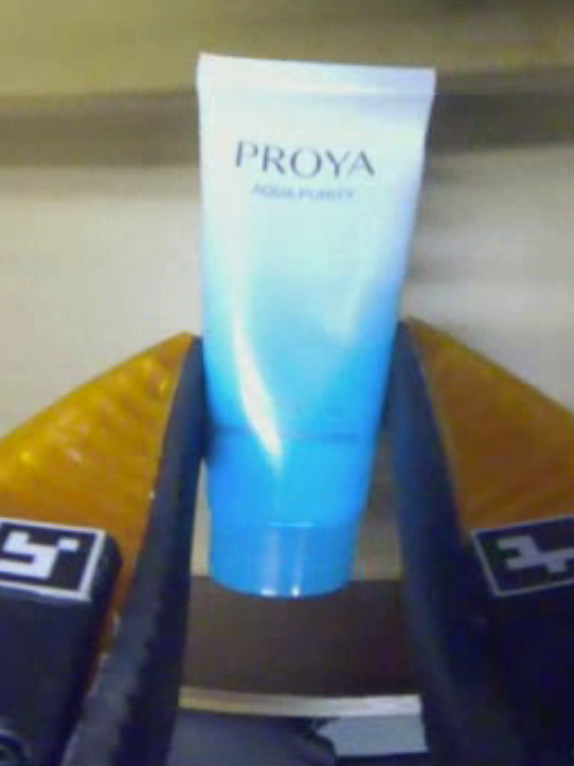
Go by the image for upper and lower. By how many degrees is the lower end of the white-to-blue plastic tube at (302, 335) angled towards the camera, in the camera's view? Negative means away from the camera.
-24
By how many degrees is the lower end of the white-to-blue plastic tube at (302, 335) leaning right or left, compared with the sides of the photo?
left by 5 degrees
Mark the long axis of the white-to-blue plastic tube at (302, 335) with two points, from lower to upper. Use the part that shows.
(277, 598) and (324, 62)
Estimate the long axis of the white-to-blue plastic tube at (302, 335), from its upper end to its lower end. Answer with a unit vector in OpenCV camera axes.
[-0.07, 0.91, 0.40]
